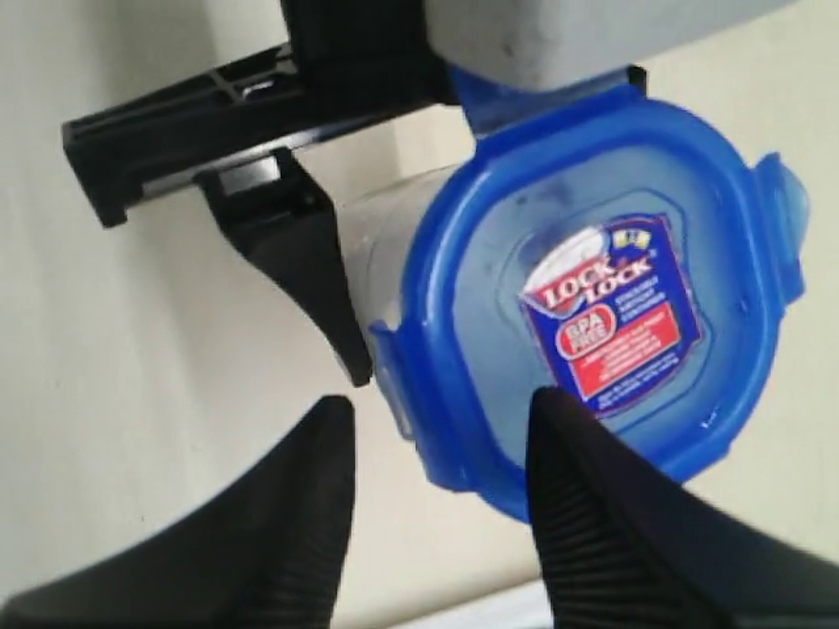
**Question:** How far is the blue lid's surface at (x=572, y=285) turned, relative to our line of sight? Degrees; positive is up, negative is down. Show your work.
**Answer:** Normal (right, down, forward): [0.36, 0.14, -0.92]
Result: -7

